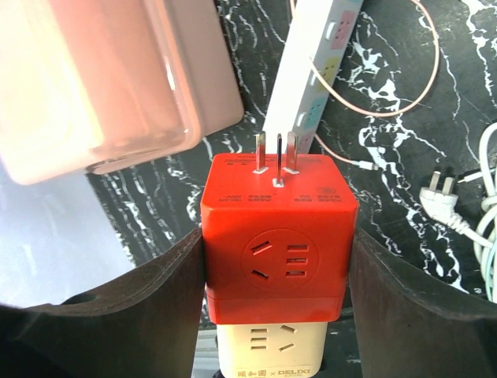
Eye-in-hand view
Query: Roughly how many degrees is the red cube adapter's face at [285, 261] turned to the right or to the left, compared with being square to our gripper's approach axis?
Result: To the right by 4°
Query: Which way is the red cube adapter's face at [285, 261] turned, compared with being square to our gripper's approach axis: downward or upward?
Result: Upward
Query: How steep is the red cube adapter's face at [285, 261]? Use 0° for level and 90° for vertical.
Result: 34°
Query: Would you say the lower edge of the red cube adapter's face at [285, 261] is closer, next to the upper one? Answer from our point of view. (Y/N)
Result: N
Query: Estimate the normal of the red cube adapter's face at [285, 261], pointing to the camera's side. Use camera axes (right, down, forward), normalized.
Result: x=-0.02, y=0.44, z=-0.90
